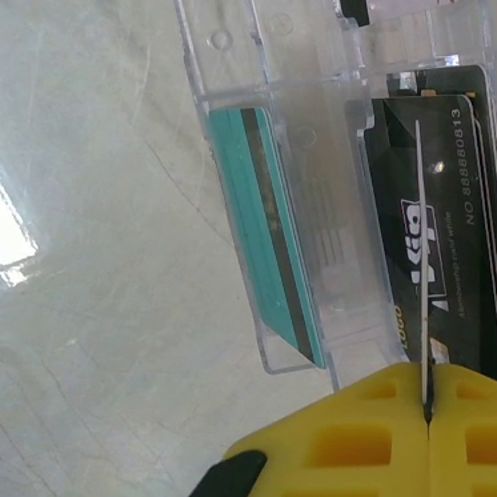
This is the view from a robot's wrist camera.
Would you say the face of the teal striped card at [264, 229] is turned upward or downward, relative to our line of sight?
Downward.
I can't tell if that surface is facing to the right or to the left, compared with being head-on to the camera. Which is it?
To the left.
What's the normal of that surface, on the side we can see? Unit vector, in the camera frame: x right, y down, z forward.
[-0.89, 0.34, -0.29]
